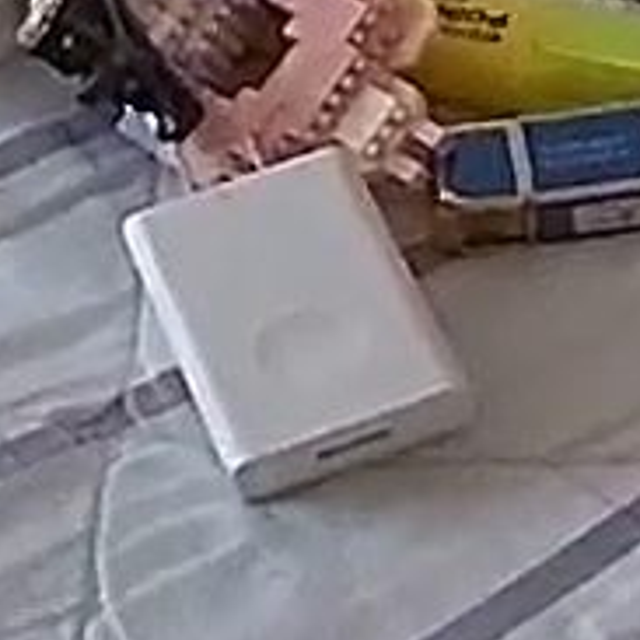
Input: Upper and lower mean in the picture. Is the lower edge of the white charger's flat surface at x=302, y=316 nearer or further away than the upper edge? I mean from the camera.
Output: nearer
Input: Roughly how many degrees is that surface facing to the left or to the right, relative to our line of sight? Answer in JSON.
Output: {"direction": "left", "degrees": 5}
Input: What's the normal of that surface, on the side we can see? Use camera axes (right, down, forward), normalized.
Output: [-0.07, -0.37, -0.93]
